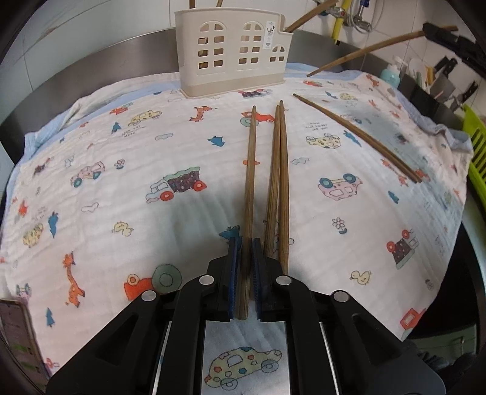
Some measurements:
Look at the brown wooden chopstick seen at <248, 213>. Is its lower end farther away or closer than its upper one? Closer.
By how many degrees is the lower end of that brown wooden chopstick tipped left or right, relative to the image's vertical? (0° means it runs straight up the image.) Left by 3 deg.
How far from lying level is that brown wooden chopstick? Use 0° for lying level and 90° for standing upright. 1 deg.
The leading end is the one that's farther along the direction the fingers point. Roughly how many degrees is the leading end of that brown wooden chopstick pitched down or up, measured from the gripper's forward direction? Up by 39 deg.
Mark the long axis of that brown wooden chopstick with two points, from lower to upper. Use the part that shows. <242, 319> and <253, 105>
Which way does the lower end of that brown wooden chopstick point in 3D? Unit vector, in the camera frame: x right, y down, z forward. x=-0.06, y=0.81, z=-0.58
